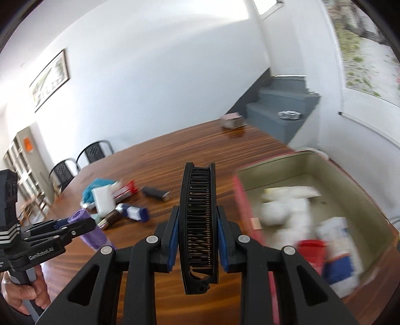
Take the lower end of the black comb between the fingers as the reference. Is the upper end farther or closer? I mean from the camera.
farther
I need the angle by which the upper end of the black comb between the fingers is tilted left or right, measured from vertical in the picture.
1 deg left
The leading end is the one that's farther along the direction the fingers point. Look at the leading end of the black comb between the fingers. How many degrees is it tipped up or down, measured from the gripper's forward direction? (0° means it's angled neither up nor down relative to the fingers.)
46 deg up
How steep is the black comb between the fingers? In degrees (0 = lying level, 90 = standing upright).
28 deg
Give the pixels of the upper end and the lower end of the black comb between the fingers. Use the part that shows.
column 197, row 162 and column 200, row 294
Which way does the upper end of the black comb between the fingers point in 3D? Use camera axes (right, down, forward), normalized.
[-0.03, -0.84, 0.54]
